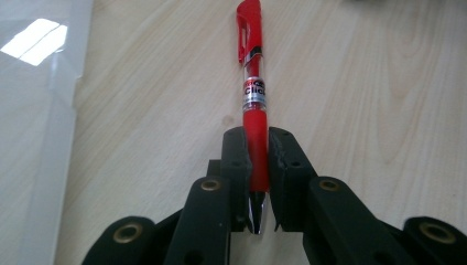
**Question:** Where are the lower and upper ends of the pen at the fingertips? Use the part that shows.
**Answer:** (264, 233) and (245, 0)

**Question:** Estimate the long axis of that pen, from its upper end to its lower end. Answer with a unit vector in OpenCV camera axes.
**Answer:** (0.04, 0.92, -0.39)

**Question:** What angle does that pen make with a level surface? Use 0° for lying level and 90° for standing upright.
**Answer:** 2°

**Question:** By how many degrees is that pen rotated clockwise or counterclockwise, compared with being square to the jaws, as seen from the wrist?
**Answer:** CCW by 3°

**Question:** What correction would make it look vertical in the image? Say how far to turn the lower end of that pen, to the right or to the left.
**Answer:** turn it left by 5°

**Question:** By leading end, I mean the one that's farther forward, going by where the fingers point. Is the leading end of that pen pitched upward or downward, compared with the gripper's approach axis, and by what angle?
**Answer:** up by 49°

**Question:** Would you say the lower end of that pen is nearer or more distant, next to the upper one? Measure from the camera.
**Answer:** nearer

